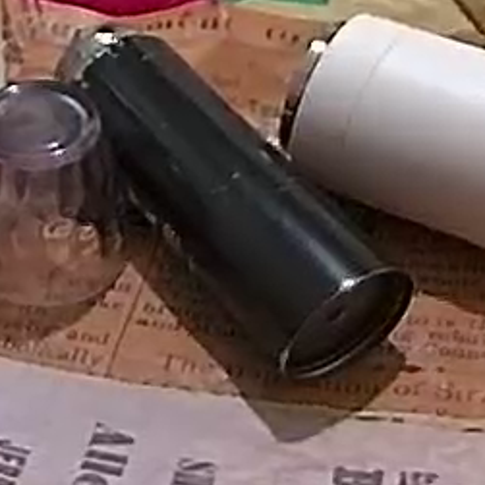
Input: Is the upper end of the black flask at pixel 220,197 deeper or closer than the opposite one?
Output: Deeper.
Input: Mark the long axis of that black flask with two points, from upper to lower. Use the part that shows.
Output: 81,28 and 361,361
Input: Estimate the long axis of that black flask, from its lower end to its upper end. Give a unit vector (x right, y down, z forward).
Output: [-0.53, -0.66, 0.53]
